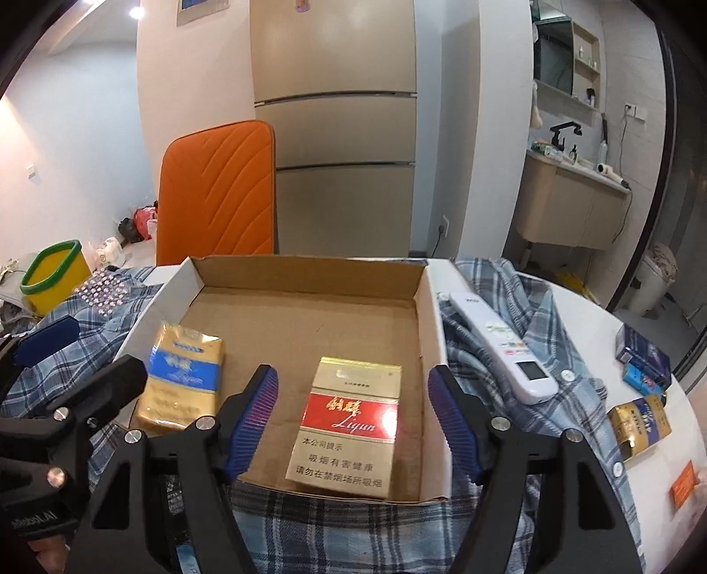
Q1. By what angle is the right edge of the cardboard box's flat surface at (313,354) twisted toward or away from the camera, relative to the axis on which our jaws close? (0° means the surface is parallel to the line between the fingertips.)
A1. Toward the camera by 1 deg

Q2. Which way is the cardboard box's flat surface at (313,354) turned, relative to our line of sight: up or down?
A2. Up

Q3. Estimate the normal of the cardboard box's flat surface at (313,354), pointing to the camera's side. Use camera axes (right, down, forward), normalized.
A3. x=-0.01, y=-0.76, z=-0.65

